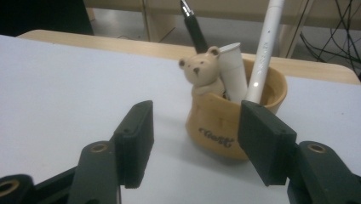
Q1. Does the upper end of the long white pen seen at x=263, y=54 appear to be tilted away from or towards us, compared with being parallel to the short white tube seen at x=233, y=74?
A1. away

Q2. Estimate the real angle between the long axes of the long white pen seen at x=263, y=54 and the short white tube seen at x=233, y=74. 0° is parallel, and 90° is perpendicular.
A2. 29 degrees

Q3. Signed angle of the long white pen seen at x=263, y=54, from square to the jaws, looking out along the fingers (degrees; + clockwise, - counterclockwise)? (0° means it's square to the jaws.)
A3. 14

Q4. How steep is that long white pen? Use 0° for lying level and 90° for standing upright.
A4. 44 degrees

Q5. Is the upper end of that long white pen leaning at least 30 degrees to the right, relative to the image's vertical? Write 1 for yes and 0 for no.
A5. 0

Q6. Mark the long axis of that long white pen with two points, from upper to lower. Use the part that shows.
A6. x=277, y=0 and x=252, y=101

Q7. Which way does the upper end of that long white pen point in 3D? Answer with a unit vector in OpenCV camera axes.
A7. x=0.24, y=-0.97, z=0.01

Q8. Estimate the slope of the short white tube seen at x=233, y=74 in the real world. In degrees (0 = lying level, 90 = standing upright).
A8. 56 degrees

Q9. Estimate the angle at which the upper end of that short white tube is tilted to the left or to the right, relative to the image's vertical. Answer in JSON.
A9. {"direction": "left", "degrees": 10}

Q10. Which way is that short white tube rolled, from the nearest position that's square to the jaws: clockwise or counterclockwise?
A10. CCW

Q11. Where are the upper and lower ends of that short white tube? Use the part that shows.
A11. x=228, y=44 and x=239, y=103

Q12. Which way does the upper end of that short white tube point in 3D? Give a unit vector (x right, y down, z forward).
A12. x=-0.23, y=-0.96, z=-0.17

